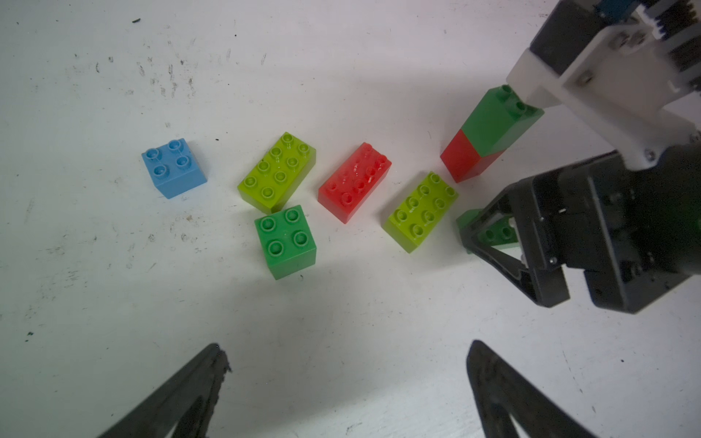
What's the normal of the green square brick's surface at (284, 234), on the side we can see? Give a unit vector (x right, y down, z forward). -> [0.18, -0.38, -0.91]
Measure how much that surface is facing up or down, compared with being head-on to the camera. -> 19° up
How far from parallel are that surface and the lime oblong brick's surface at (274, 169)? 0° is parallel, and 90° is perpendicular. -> 2°
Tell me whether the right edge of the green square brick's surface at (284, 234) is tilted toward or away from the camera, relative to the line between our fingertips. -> away
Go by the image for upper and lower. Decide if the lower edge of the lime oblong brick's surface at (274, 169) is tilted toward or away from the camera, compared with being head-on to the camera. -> toward
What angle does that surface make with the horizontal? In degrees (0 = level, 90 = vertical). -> 1°
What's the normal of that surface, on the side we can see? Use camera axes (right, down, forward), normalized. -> [0.17, -0.41, -0.90]
